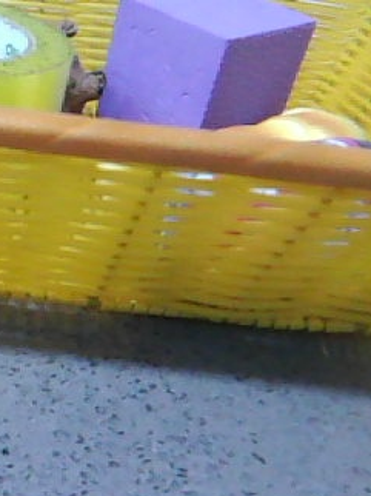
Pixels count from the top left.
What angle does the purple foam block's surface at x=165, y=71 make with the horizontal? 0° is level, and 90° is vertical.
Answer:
87°
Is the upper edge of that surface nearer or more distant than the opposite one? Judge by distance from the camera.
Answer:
nearer
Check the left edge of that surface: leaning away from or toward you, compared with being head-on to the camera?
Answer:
away
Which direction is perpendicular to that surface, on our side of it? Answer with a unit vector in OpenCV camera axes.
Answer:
[-0.65, 0.24, -0.72]
